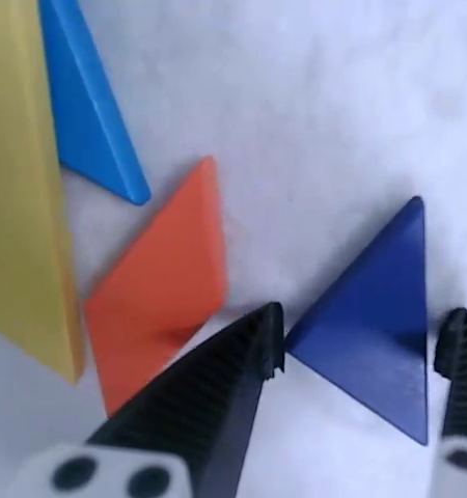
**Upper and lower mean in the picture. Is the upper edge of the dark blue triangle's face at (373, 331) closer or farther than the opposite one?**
closer

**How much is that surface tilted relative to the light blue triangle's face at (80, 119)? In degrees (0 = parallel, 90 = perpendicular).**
3 degrees

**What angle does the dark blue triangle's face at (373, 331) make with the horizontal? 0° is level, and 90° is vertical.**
0 degrees

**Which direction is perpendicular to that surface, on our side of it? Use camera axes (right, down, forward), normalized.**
x=-0.19, y=0.37, z=-0.91

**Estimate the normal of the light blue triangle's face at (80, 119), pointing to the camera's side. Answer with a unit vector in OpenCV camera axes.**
x=-0.23, y=0.39, z=-0.89

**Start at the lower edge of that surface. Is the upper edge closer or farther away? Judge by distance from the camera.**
closer

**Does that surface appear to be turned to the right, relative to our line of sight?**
no

